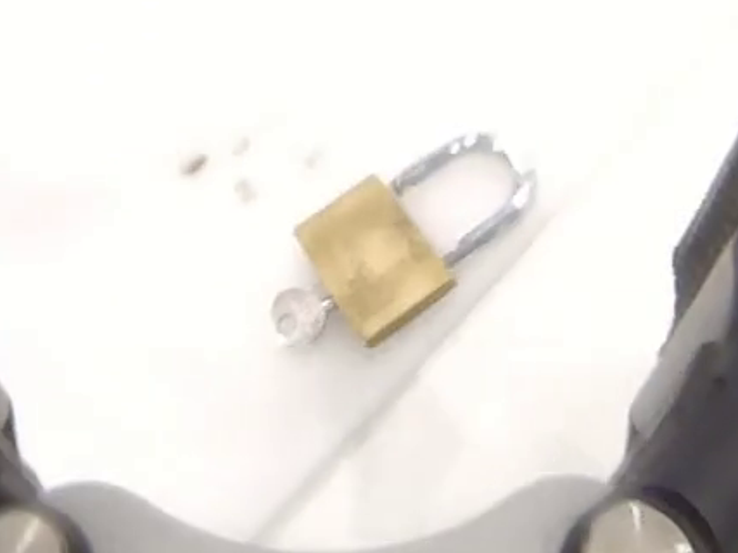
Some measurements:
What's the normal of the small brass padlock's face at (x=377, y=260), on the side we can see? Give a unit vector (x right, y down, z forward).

x=-0.23, y=-0.31, z=-0.92

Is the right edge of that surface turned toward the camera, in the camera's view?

yes

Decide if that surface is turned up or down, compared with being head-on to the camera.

up

